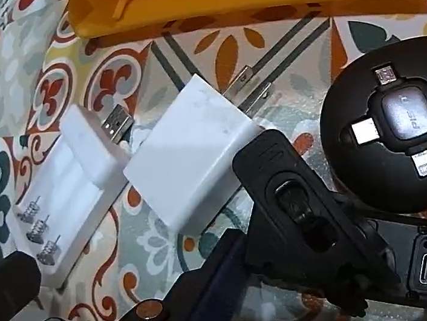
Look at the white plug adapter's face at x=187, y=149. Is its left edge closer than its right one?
no
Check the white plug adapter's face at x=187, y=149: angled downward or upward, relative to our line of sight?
up
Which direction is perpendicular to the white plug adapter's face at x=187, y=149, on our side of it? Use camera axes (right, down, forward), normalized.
[-0.44, -0.23, -0.87]
